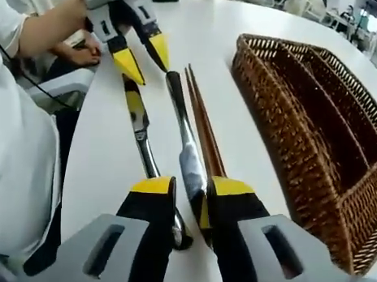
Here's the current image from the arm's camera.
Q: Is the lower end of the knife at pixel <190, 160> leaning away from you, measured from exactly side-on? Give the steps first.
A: Ends: lower <208, 247>; upper <173, 70>
Axis, upper to lower (right, down, forward): (0.17, 0.85, -0.49)
Result: No.
